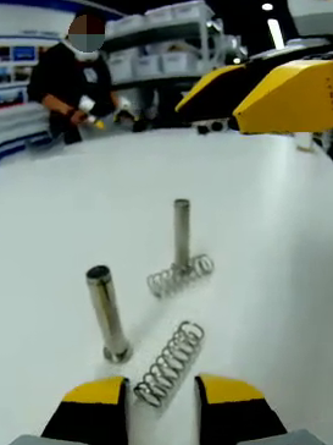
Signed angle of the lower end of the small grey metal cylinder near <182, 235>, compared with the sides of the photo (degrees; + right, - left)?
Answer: 0
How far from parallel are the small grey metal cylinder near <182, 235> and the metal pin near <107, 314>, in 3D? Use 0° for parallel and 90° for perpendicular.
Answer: 1 degree
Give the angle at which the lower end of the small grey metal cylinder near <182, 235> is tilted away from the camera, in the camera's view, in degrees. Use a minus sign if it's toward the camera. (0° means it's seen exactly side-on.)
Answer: 28
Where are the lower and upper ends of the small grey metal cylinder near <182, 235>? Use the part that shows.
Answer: <181, 270> and <182, 199>
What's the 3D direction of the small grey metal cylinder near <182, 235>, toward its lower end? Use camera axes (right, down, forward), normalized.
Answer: x=0.03, y=0.91, z=0.42
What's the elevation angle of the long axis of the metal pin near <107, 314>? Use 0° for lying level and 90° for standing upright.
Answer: 90 degrees
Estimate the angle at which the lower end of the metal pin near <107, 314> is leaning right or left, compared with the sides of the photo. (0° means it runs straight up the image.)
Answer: right by 14 degrees
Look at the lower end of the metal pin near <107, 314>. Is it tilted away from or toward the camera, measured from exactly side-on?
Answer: away
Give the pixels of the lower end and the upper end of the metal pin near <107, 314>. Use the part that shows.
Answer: <120, 362> and <96, 265>
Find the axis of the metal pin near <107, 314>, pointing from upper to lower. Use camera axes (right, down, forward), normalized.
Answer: x=0.04, y=0.91, z=0.42
